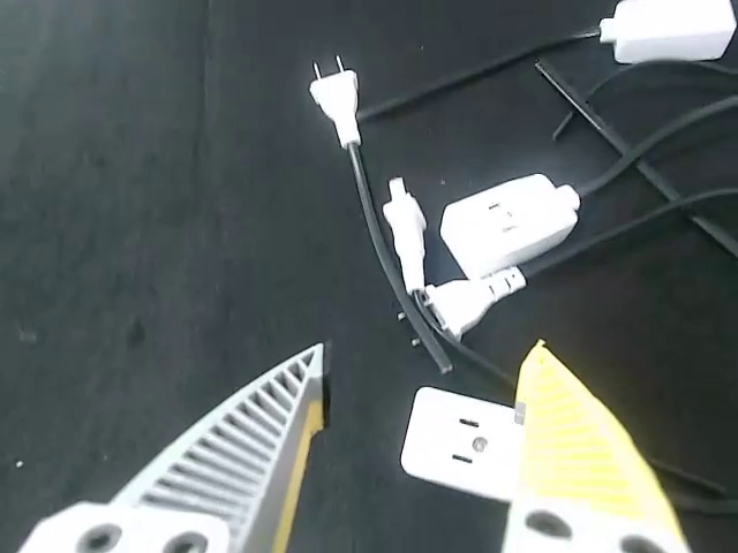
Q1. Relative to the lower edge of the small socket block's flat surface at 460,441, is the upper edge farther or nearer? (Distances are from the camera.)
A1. farther

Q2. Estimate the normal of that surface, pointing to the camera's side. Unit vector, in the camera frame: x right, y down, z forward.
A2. [-0.20, -0.45, -0.87]

